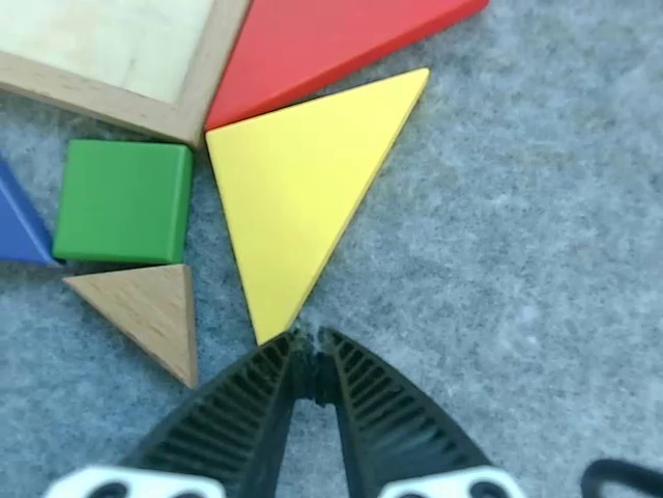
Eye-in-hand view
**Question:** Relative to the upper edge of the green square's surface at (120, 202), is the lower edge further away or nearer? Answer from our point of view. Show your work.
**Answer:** Normal (right, down, forward): (-0.04, -0.16, -0.99)
Result: Nearer

